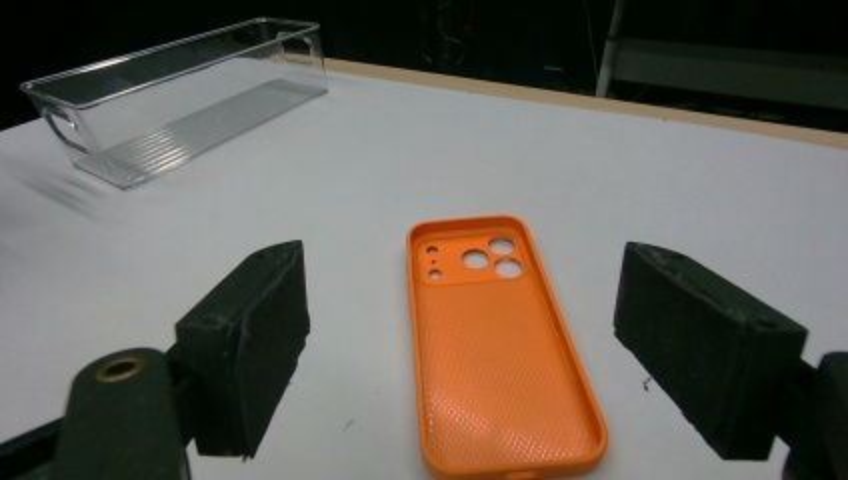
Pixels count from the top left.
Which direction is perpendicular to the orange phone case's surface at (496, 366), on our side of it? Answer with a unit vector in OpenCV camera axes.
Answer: (-0.07, -0.76, -0.64)
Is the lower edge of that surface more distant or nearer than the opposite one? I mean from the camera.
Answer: Nearer.
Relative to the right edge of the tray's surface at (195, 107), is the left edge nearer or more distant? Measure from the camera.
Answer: Nearer.
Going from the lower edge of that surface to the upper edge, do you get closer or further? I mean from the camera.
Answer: Closer.
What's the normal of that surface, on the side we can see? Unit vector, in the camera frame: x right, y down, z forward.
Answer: (0.85, 0.39, -0.36)
